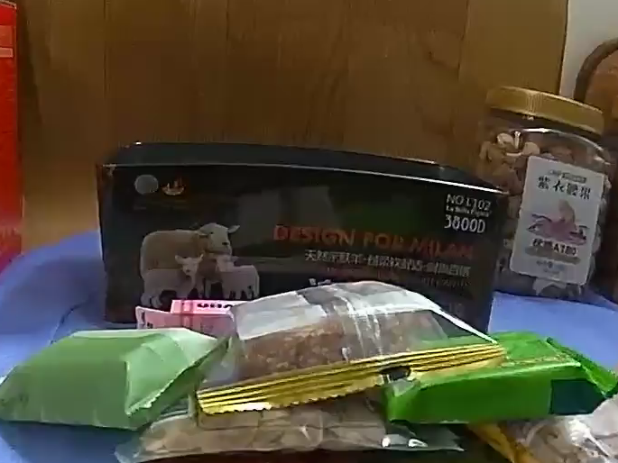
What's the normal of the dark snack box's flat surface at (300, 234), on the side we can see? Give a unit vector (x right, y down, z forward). [0.11, 0.18, -0.98]
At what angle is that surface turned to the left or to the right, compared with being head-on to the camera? To the right by 6 degrees.
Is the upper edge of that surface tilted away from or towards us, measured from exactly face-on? Towards us.
